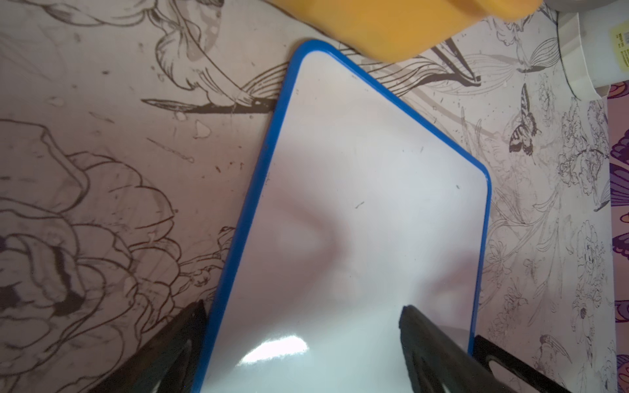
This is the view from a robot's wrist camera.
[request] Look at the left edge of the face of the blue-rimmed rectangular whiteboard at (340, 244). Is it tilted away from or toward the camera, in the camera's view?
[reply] Toward.
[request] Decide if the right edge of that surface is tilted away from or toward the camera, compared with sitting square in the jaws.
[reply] Away.
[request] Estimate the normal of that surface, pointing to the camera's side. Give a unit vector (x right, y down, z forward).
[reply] [0.49, -0.02, -0.87]
